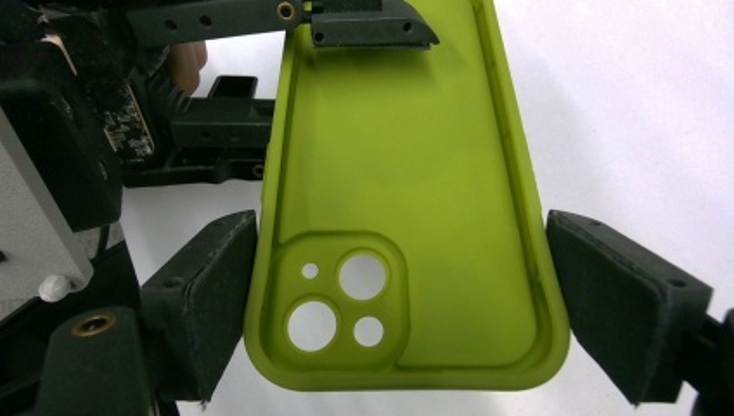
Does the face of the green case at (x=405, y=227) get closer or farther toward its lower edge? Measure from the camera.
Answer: Closer.
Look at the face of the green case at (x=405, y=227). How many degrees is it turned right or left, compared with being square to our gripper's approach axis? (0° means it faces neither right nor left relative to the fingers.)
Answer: 0 degrees.
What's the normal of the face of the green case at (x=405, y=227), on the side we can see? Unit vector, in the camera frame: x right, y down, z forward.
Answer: x=0.01, y=-0.40, z=-0.91
